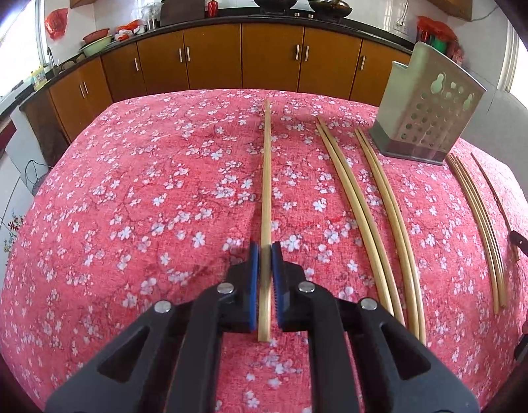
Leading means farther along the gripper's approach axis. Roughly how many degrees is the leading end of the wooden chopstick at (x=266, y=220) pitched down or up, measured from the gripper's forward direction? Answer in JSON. {"direction": "up", "degrees": 35}
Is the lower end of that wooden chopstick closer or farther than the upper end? closer
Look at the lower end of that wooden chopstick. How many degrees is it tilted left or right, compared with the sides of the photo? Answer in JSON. {"direction": "left", "degrees": 1}
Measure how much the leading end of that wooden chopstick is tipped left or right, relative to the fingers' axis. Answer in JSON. {"direction": "right", "degrees": 2}
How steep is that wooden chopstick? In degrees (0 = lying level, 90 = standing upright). 2 degrees
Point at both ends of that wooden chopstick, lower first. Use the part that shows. (x=263, y=341) and (x=267, y=99)
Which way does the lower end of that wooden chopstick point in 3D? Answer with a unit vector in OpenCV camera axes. x=-0.02, y=0.79, z=-0.61
